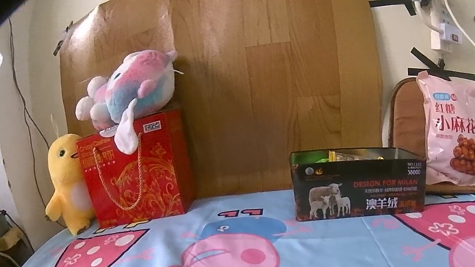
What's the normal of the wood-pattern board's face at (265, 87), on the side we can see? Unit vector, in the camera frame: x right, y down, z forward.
[-0.17, 0.13, -0.98]

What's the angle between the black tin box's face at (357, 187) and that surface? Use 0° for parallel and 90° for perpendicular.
4 deg

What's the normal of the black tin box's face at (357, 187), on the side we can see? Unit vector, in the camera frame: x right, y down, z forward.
[-0.18, 0.07, -0.98]

